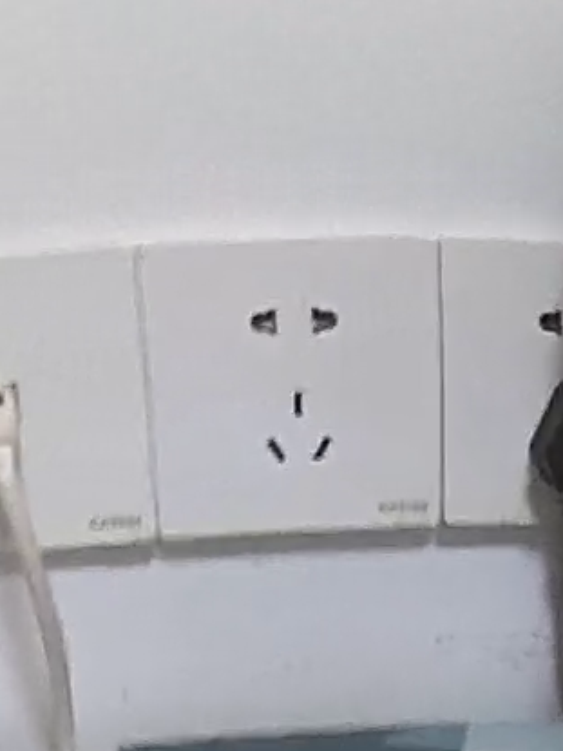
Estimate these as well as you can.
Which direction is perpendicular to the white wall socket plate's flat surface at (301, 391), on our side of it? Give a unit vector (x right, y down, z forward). [0.17, 0.18, -0.97]
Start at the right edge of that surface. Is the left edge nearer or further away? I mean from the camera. nearer
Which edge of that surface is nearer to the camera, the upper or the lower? the upper edge
